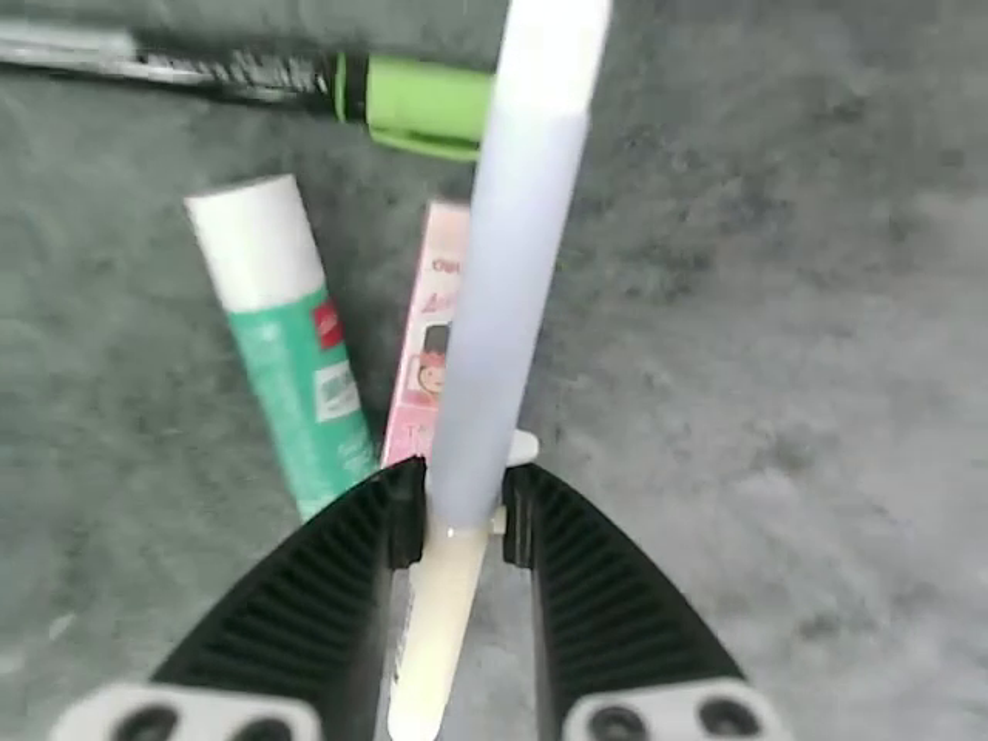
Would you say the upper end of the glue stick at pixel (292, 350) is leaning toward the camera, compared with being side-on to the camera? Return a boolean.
true
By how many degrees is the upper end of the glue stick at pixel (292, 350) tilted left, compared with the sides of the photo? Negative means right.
17
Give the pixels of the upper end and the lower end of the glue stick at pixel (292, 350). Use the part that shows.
(240, 183) and (341, 508)
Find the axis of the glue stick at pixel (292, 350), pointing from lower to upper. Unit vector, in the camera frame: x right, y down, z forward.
x=-0.19, y=-0.92, z=-0.34
